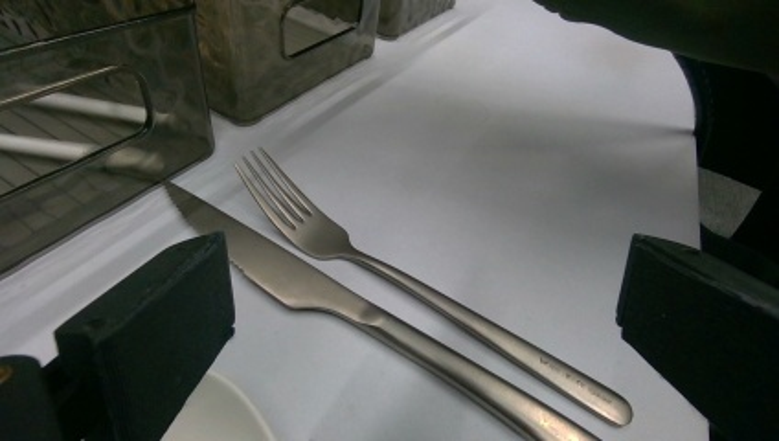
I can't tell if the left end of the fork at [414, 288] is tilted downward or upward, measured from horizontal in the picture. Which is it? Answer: up
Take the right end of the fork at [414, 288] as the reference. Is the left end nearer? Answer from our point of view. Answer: no
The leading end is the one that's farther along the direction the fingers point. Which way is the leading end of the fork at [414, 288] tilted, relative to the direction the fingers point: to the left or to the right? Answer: left
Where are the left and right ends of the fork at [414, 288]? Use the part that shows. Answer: [227, 177] and [631, 417]
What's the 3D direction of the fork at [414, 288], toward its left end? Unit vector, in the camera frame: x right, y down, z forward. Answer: (-0.85, -0.47, 0.25)
